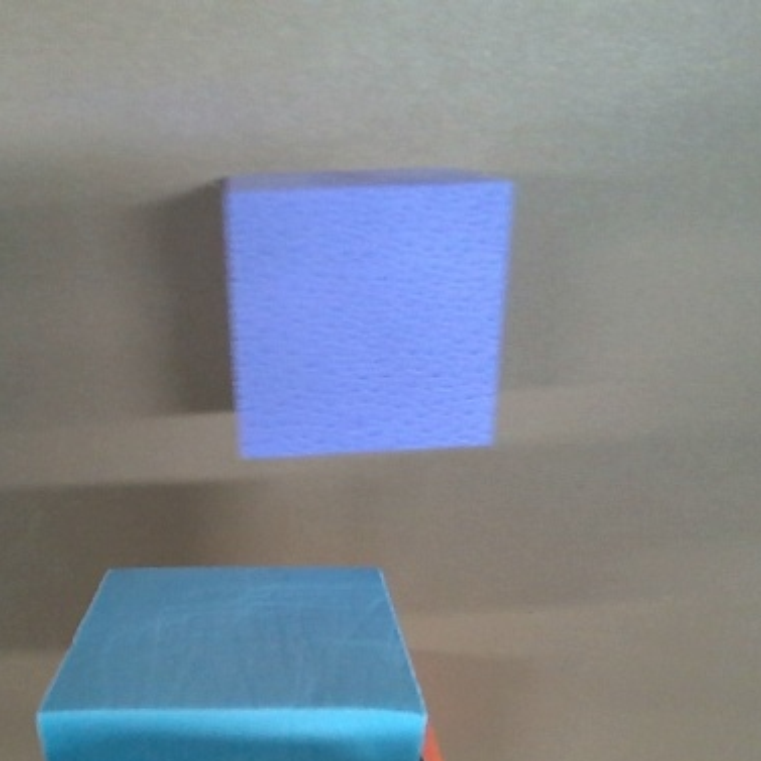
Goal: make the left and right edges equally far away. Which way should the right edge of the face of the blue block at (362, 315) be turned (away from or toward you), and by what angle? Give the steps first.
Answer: Normal (right, down, forward): [0.15, 0.31, -0.94]
Result: turn it toward me by 7°
